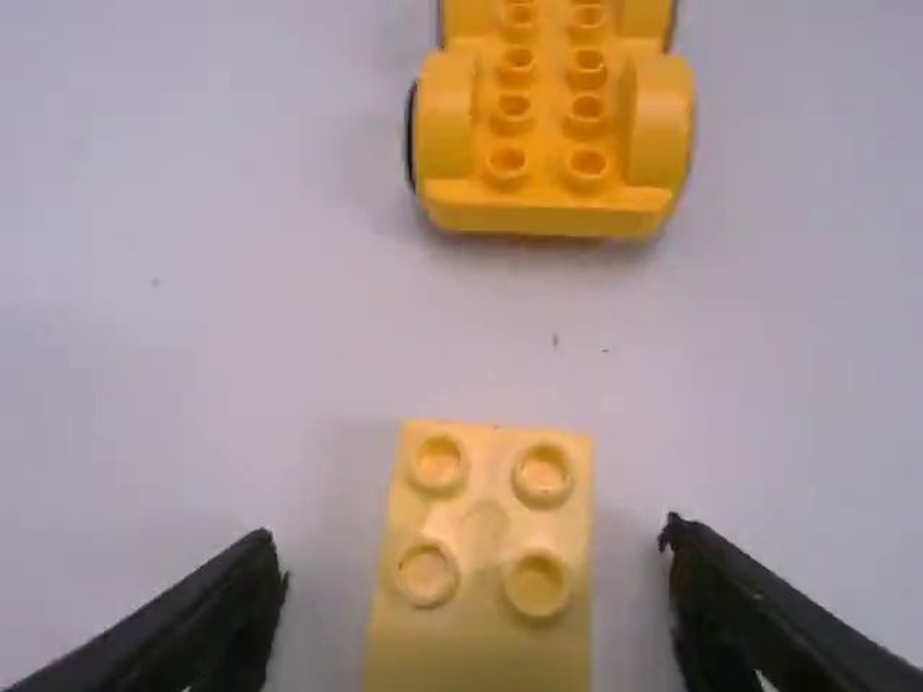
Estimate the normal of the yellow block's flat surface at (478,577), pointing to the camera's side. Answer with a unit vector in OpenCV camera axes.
x=-0.09, y=-0.44, z=-0.89
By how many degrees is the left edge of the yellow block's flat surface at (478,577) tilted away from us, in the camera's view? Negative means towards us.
4
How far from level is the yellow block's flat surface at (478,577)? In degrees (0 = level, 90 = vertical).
2°.
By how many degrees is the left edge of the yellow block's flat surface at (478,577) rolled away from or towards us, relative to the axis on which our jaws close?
4° away.
